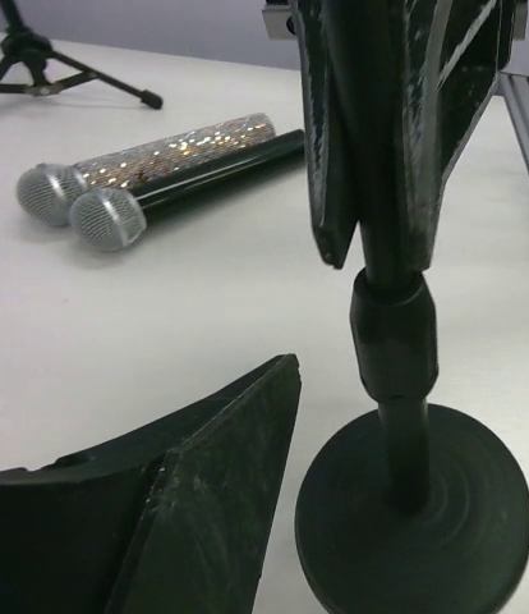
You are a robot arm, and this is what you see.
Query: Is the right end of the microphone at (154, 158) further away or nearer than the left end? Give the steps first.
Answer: Ends: right (272, 124); left (16, 198)
Axis, left to right (right, down, forward): x=0.82, y=-0.45, z=0.35
Result: further away
